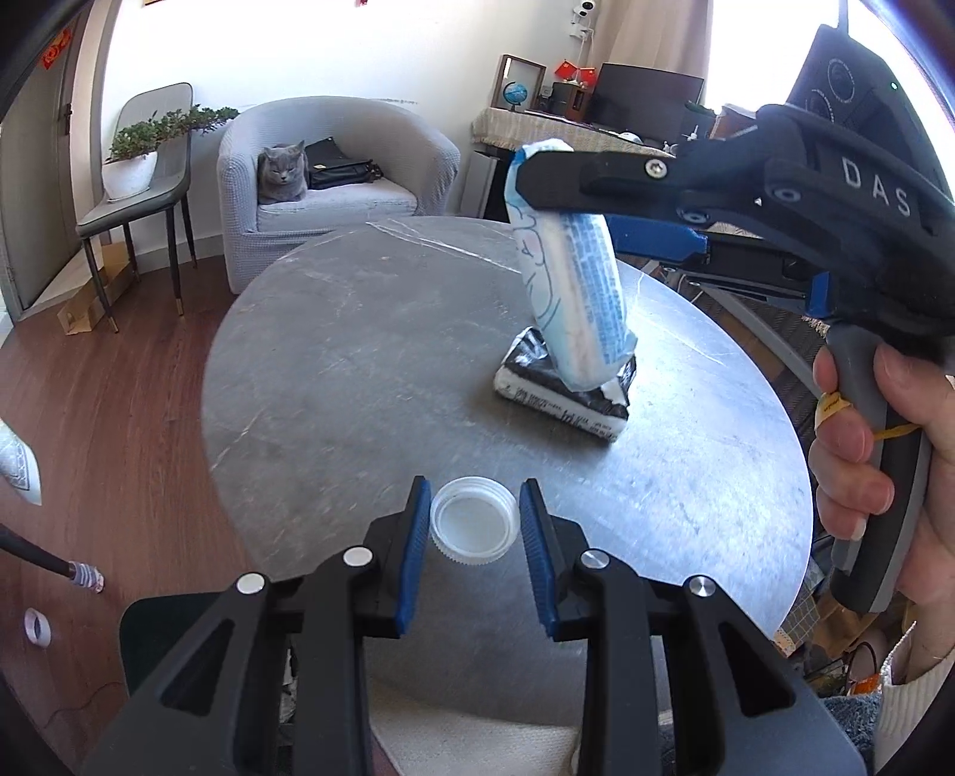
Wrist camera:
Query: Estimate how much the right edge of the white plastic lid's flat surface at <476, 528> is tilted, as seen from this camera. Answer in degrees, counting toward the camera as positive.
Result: -7
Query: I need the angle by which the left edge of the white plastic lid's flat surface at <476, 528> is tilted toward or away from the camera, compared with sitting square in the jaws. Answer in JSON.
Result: {"direction": "toward", "degrees": 5}
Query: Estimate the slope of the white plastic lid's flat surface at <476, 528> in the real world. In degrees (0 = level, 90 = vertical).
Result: 9 deg
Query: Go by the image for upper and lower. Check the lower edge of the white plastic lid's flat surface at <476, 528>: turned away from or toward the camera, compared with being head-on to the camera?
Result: Toward
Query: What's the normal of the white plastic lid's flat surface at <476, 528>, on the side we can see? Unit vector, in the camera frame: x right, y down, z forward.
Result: x=0.12, y=-0.64, z=-0.76
